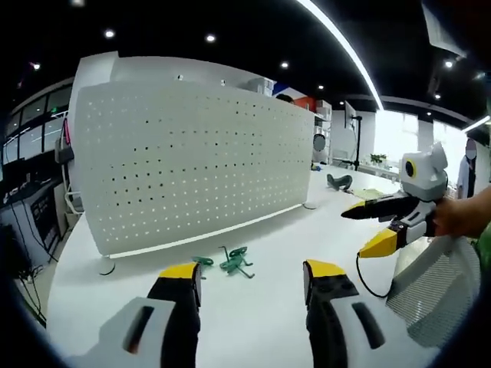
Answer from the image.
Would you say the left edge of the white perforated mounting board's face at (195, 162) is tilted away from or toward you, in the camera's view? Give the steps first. Normal (right, down, forward): x=0.58, y=0.24, z=-0.78
Result: toward
